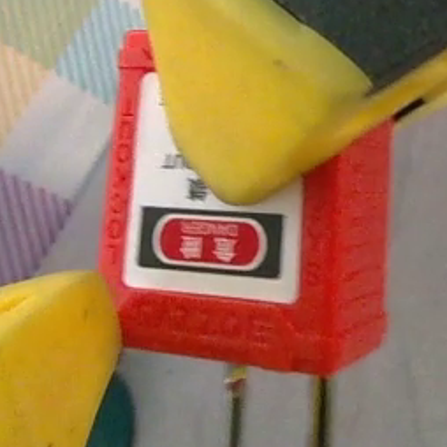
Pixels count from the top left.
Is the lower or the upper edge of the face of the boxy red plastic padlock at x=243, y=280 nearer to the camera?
Upper
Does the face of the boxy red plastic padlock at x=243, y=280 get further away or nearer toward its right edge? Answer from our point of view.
Nearer
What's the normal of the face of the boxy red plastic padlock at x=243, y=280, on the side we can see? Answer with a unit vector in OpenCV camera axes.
x=-0.50, y=0.15, z=-0.86
